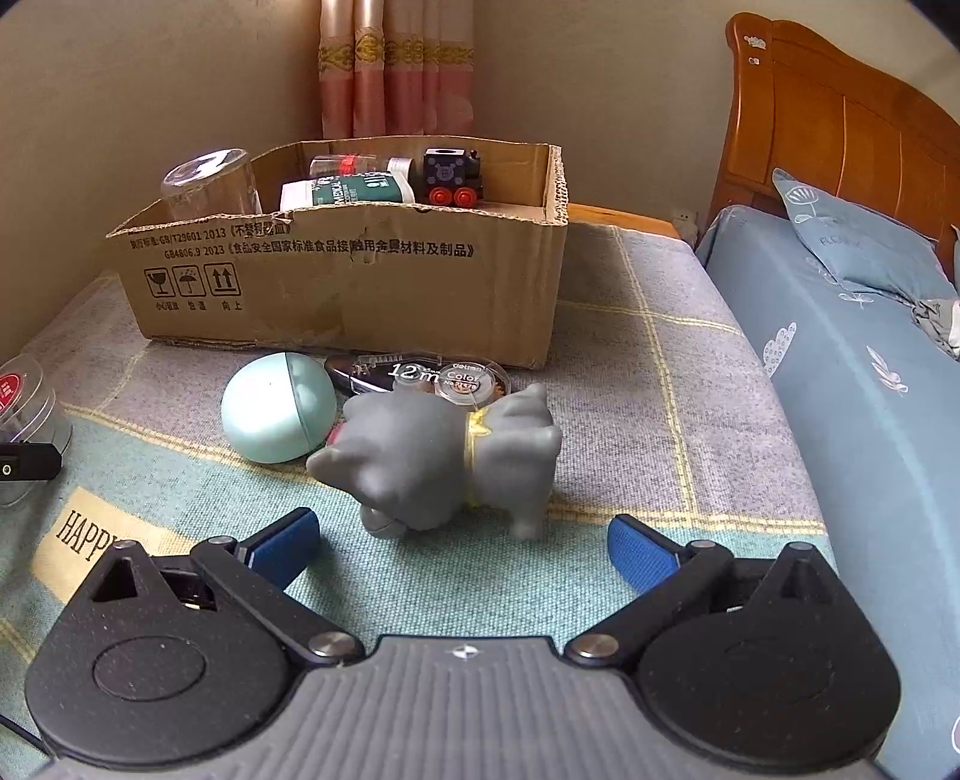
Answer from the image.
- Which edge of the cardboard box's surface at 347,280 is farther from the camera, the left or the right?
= The left edge
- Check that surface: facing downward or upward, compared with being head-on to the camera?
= Downward
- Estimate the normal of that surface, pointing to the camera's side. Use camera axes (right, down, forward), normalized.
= x=-0.12, y=0.64, z=-0.76
